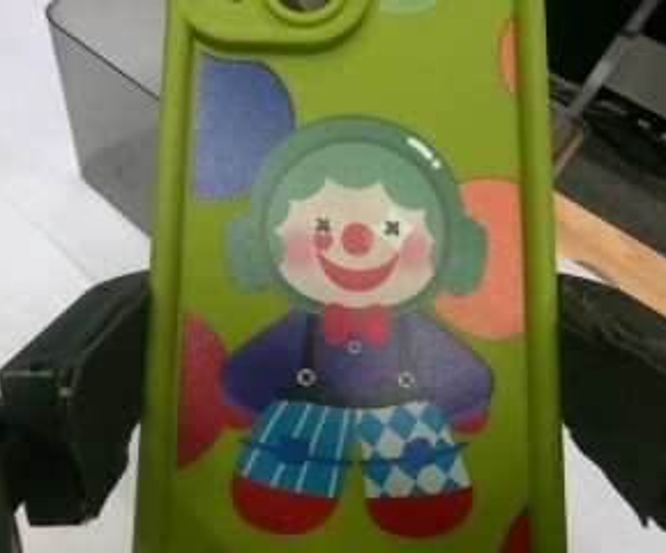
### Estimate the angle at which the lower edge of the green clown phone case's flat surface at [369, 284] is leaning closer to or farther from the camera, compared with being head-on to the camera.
closer by 6 deg

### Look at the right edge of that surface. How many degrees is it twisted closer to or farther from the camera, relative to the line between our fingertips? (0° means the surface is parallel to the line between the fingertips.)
closer by 4 deg

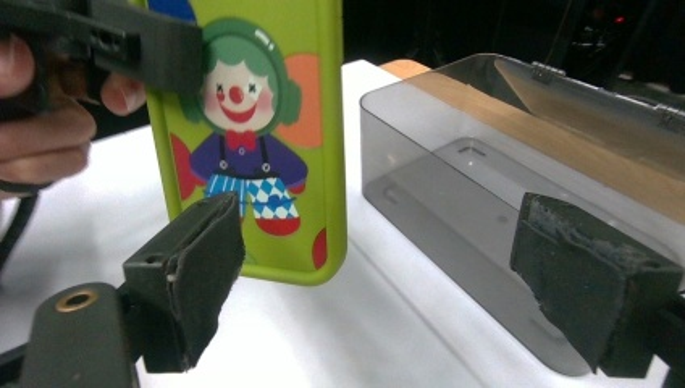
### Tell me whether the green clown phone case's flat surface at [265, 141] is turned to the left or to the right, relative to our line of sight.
left

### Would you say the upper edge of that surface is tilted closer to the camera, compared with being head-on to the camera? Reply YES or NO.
YES

